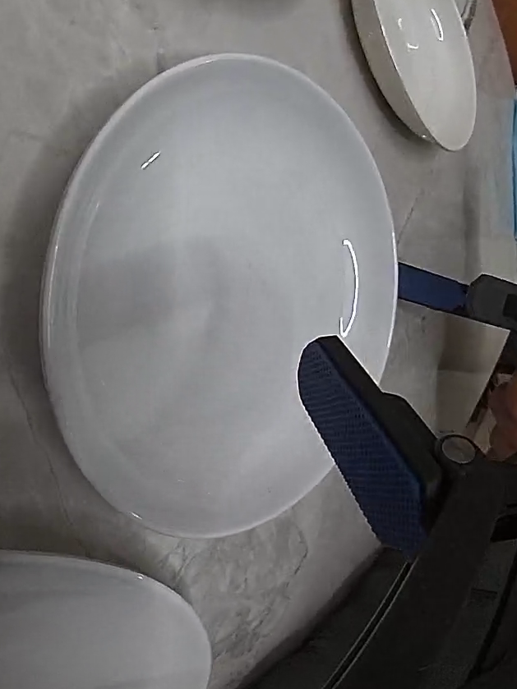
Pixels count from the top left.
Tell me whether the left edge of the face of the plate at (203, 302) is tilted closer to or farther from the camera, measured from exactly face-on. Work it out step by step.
Normal (right, down, forward): [0.74, 0.15, -0.65]
Result: Closer to the camera.
